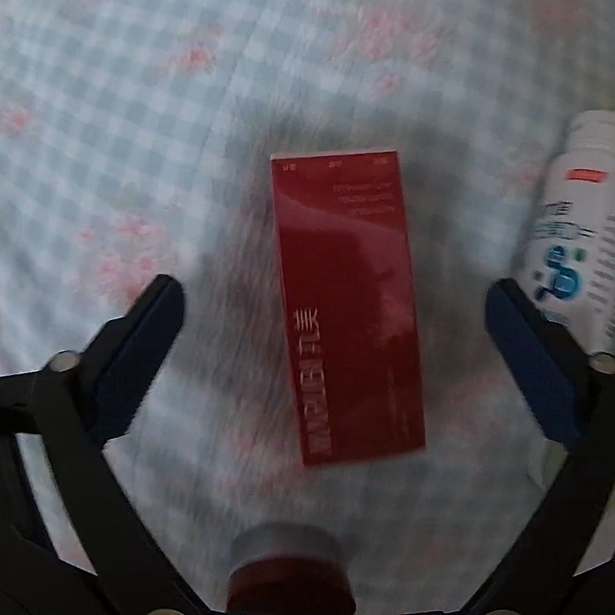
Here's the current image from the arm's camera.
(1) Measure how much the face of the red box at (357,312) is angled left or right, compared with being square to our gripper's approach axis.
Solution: 5° right
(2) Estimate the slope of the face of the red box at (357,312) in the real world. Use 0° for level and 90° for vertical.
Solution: 2°
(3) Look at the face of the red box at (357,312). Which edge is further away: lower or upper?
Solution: Lower
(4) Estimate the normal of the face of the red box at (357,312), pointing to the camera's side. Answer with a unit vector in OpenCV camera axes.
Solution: [0.03, 0.13, -0.99]
